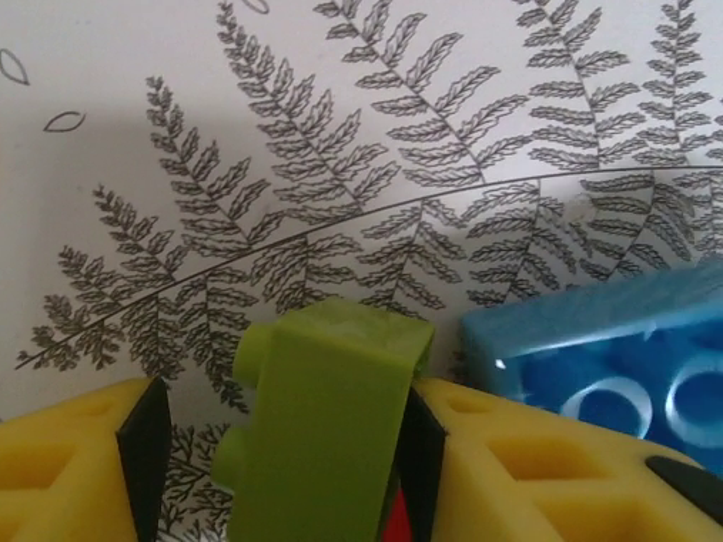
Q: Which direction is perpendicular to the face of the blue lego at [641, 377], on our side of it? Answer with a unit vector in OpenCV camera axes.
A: (0.25, 0.13, -0.96)
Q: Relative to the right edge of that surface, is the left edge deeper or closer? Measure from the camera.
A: closer
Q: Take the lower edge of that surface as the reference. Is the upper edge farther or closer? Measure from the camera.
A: closer
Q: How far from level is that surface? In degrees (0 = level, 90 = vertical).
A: 4°
